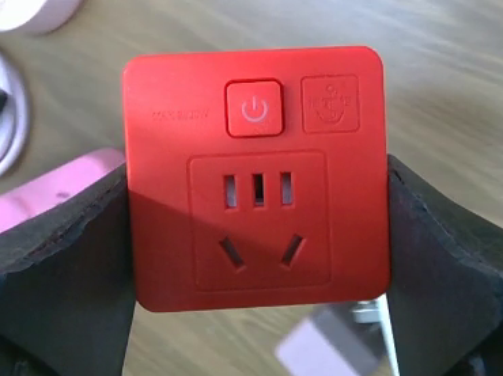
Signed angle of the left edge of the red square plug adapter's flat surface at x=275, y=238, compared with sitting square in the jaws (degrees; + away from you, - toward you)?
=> -2
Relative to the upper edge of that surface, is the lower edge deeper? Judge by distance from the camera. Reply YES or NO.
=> YES
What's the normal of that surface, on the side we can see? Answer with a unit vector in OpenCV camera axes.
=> x=-0.03, y=0.16, z=-0.99
